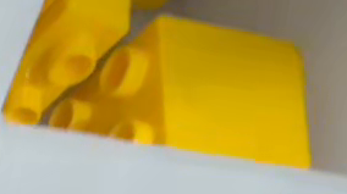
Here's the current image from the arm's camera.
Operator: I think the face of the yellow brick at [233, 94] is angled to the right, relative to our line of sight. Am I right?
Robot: yes
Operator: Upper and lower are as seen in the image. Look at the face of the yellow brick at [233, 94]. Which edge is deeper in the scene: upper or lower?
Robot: upper
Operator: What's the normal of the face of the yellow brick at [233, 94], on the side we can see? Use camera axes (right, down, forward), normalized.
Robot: (0.66, -0.48, -0.58)
